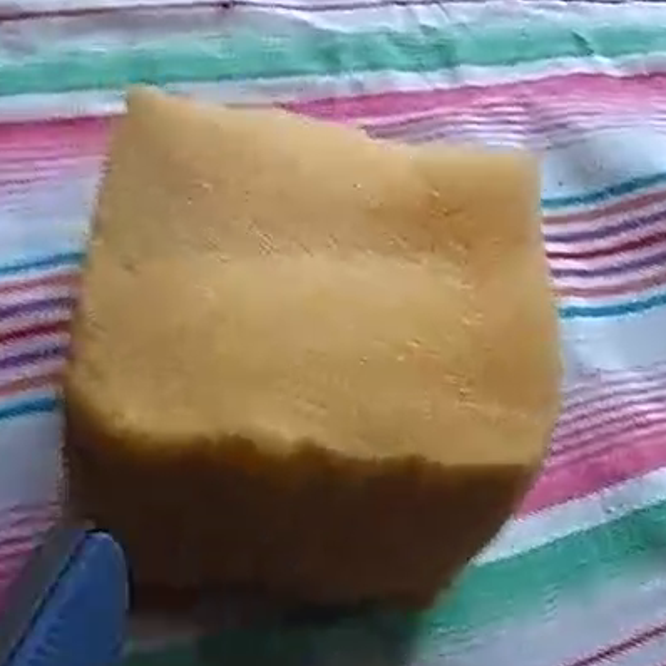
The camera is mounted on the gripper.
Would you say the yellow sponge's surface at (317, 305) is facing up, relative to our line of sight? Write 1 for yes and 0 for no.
1

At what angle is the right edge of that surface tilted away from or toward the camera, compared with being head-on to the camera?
away from the camera by 9 deg

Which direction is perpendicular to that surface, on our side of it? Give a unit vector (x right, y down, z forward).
[0.14, -0.48, -0.86]

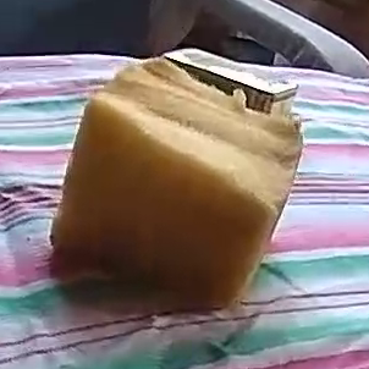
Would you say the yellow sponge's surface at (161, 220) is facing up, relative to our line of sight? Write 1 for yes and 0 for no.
0

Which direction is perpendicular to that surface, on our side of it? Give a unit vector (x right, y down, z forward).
[-0.35, 0.23, -0.91]

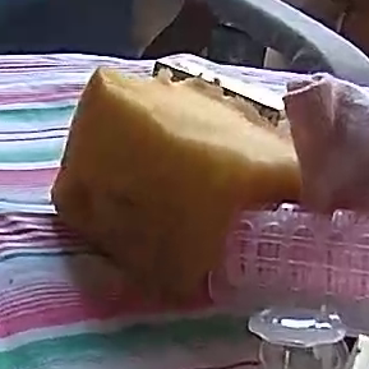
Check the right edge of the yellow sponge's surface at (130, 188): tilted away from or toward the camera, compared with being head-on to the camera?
toward the camera

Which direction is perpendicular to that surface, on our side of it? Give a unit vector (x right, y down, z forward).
[-0.63, 0.15, -0.77]

